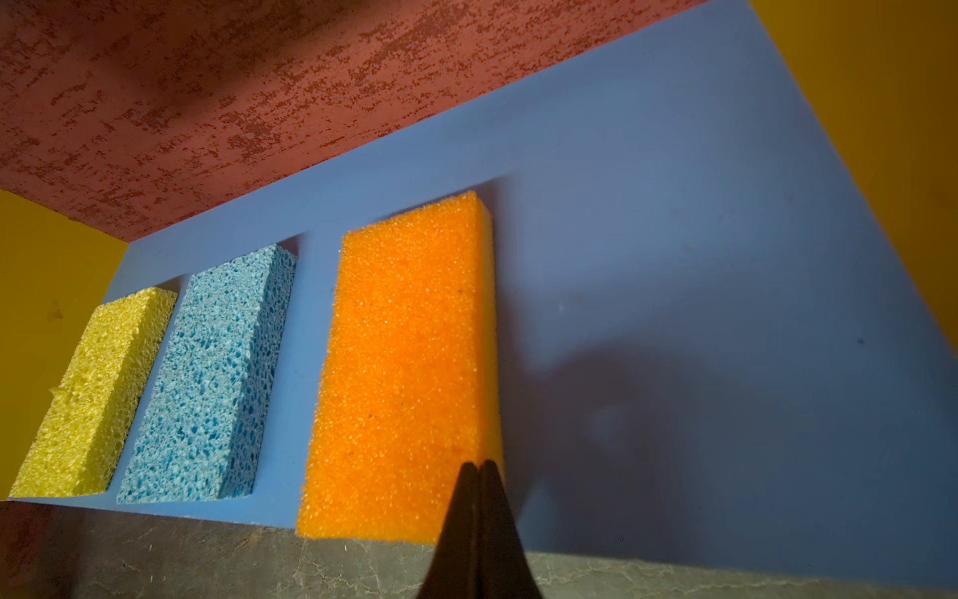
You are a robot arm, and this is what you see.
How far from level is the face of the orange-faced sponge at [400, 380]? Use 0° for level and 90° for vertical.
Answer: 1°.
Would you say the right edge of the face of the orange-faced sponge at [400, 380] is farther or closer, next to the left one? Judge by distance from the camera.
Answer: Closer.
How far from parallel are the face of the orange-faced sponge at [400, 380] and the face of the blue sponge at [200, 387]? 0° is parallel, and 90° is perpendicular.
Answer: 1°.
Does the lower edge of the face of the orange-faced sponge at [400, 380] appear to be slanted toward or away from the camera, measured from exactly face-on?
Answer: Toward.
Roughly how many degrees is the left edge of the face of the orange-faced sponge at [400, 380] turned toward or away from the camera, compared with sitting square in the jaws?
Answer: Away by 24°.
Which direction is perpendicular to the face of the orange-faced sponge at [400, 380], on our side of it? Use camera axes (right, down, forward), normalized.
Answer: (-0.39, -0.38, -0.84)
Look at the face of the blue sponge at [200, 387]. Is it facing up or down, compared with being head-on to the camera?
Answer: Up.
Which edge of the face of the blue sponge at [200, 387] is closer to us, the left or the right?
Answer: Right.
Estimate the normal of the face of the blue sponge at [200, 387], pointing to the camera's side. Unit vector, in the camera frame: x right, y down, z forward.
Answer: (-0.38, -0.36, -0.85)
